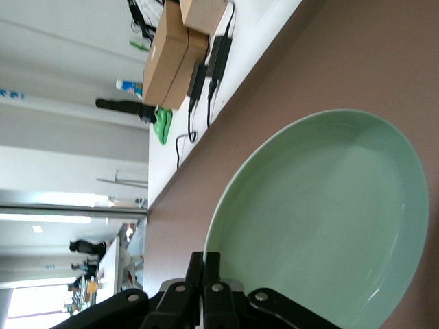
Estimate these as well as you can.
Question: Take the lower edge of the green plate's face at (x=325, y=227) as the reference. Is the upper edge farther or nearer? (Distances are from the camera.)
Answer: nearer

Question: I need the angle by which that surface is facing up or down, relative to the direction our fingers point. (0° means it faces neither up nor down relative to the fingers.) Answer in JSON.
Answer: {"direction": "down", "degrees": 5}

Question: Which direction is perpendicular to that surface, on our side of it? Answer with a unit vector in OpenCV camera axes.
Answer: (0.05, 0.16, -0.99)

